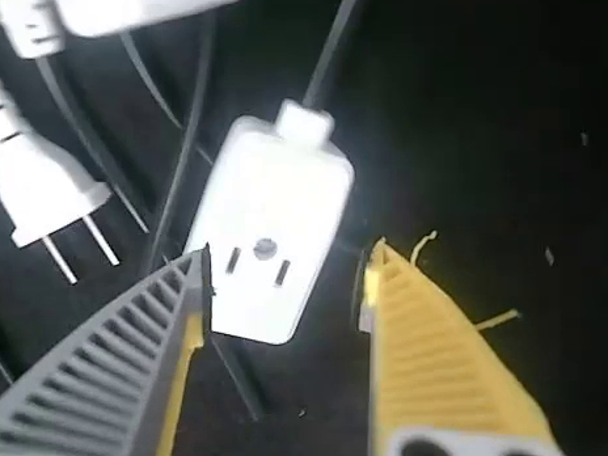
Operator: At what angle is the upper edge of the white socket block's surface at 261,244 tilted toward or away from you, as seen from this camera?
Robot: 22° toward
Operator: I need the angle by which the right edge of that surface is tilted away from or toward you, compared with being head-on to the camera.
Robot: 5° away
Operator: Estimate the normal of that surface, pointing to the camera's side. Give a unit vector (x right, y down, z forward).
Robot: [0.15, 0.35, -0.93]
